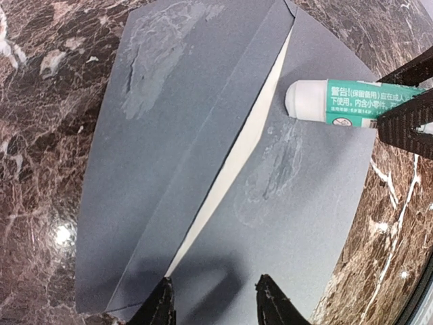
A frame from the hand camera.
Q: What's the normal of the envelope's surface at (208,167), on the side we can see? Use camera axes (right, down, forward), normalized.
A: [0.29, -0.10, -0.95]
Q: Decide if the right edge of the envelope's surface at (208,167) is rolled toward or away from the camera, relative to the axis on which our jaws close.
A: Away
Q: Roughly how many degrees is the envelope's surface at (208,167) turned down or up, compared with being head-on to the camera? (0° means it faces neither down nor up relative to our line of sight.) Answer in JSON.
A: {"direction": "up", "degrees": 4}
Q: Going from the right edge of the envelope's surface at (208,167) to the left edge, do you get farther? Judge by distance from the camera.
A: No
